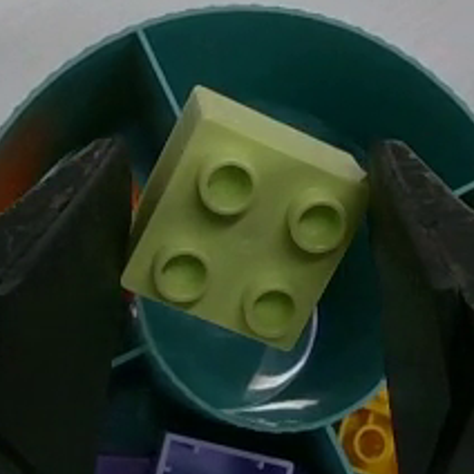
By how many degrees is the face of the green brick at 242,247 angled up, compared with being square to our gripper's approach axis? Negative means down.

45

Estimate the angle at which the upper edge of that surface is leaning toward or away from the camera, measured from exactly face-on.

17° toward the camera.

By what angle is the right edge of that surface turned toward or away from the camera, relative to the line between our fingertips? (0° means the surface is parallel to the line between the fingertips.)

3° away from the camera.

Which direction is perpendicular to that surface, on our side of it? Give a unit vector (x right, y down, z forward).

(0.00, 0.29, -0.96)

